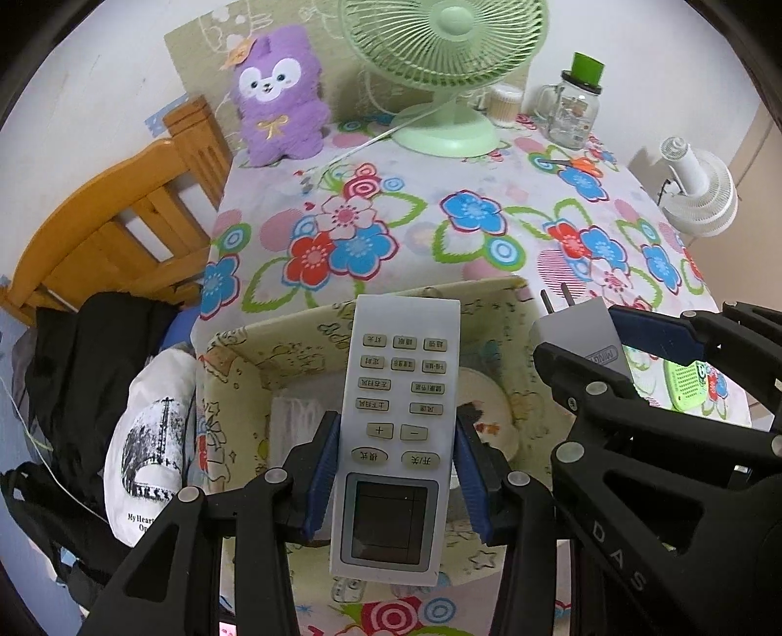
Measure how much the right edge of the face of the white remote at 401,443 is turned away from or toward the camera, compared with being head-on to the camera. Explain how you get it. Normal (right, down, forward): [-0.08, -0.35, -0.94]
Result: Toward by 3°
